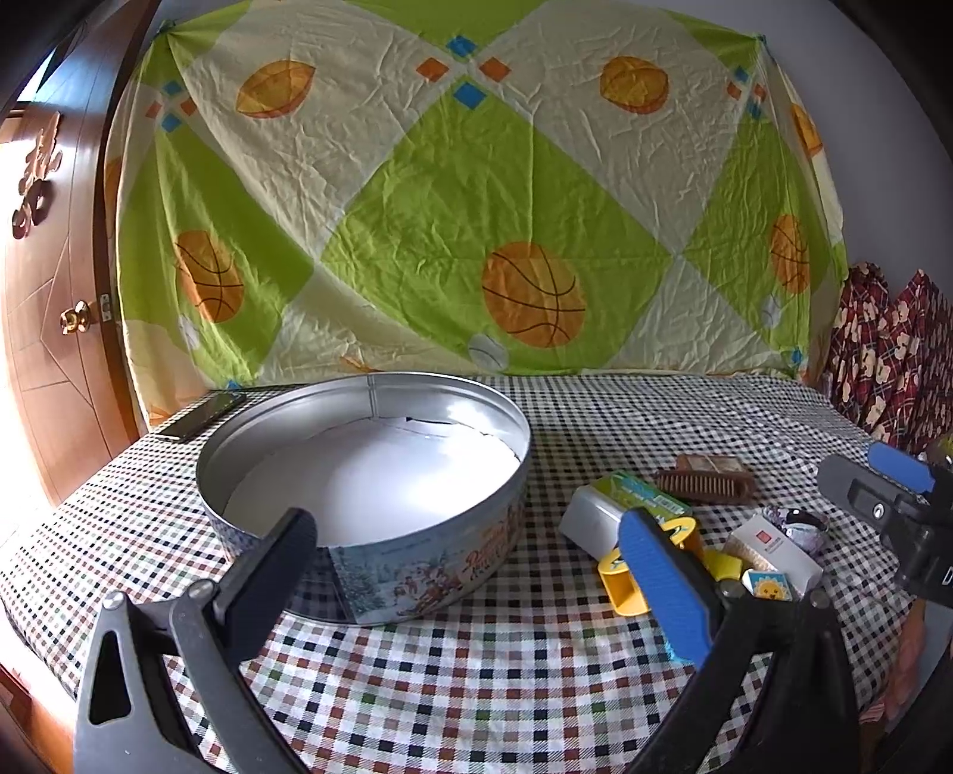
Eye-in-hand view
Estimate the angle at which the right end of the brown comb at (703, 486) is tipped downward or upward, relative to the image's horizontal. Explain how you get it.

Ends: right (752, 491); left (654, 481)
Result: Down by 6 deg

